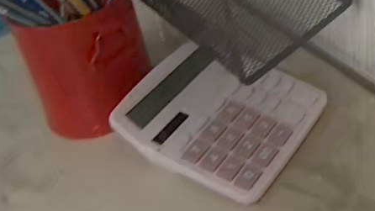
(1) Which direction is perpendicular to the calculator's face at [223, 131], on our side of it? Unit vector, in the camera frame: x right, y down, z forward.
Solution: (-0.12, -0.66, -0.74)
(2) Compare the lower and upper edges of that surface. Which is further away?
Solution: upper
